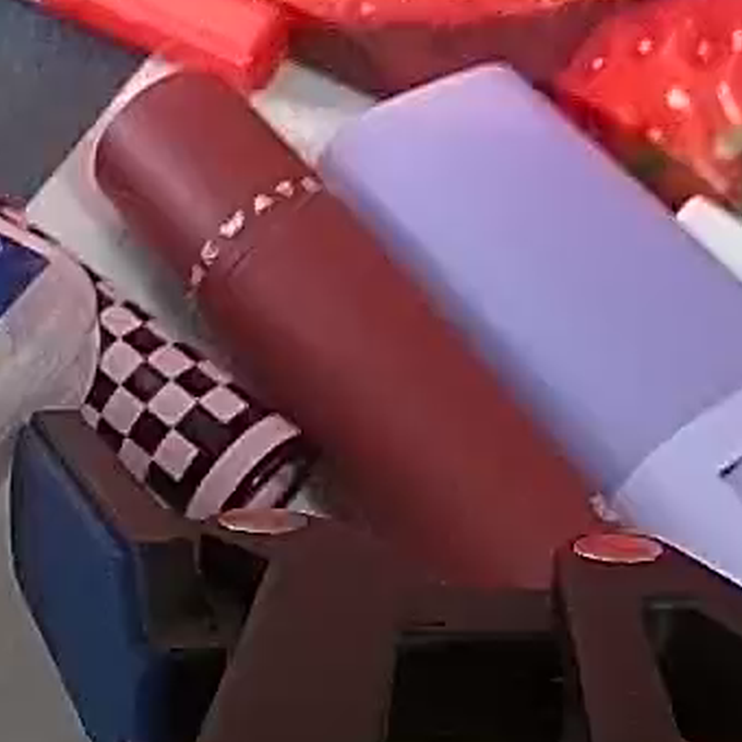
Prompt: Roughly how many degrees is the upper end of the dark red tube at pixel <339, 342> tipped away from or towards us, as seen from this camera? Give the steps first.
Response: Ends: upper <130, 101>; lower <540, 587>
Axis, lower to upper (right, down, forward): (-0.59, -0.68, 0.43)
Result: away from us by 28°

